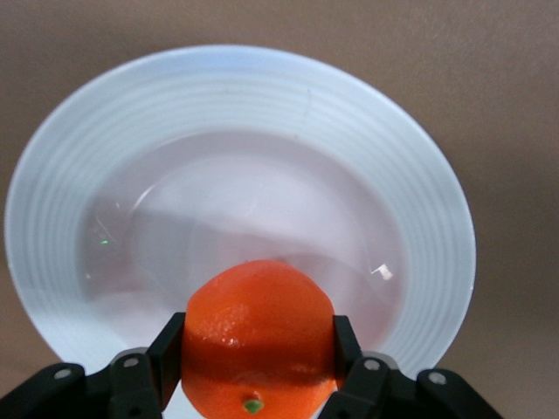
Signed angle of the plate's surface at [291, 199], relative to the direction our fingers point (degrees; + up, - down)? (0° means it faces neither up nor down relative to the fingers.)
-21
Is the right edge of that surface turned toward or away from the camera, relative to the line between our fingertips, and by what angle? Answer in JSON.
{"direction": "toward", "degrees": 5}
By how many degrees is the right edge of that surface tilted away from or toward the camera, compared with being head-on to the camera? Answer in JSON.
{"direction": "toward", "degrees": 4}
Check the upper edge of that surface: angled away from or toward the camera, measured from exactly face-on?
toward
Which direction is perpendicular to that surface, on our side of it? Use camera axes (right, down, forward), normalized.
[-0.10, 0.42, -0.90]
